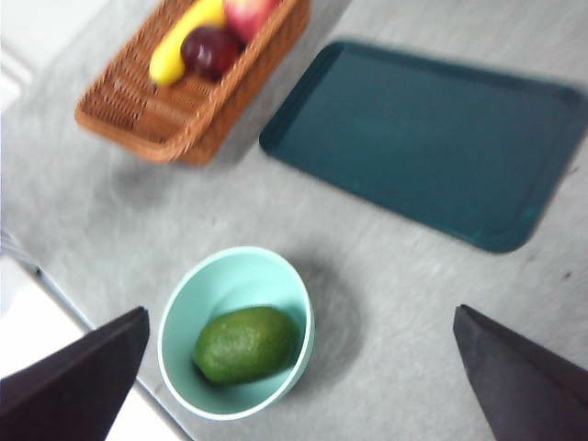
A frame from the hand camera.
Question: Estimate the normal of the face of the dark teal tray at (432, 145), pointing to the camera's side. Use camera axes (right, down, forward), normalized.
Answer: (-0.36, -0.43, -0.83)

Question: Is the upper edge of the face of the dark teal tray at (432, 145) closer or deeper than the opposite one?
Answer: Deeper

